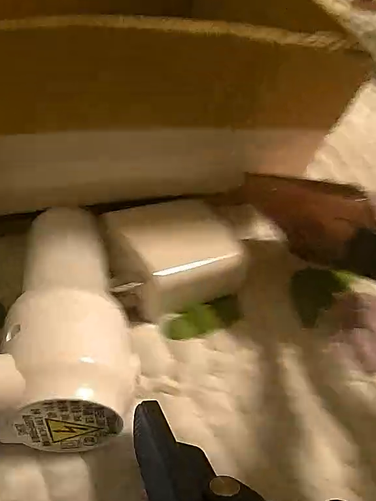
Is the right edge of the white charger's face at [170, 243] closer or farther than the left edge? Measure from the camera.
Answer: farther
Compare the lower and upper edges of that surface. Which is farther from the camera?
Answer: the upper edge
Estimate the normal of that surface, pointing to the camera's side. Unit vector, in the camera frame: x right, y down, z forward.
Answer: x=0.23, y=-0.66, z=-0.71
